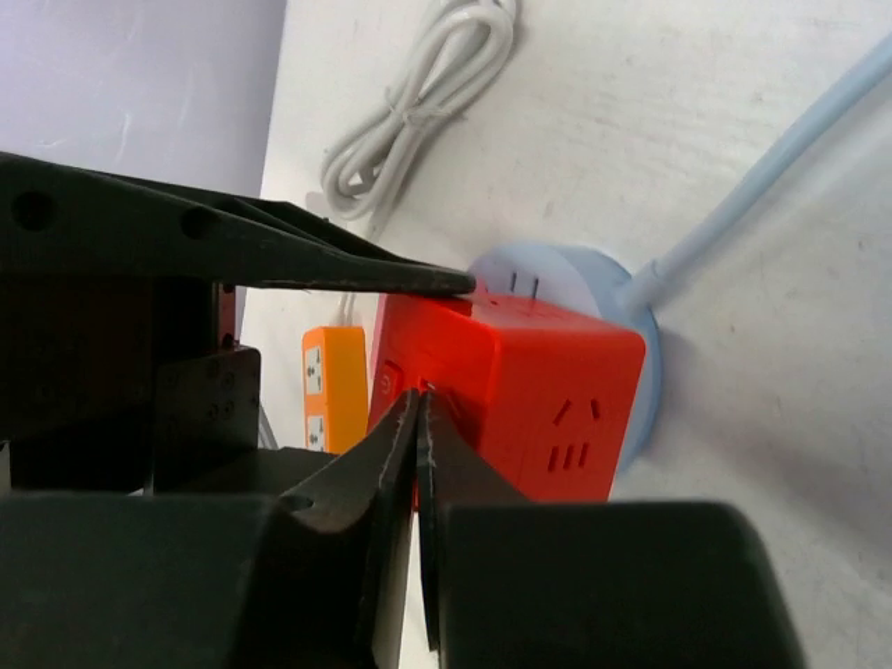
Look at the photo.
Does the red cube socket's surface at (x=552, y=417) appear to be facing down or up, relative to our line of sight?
down

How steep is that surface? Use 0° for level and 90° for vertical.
88 deg

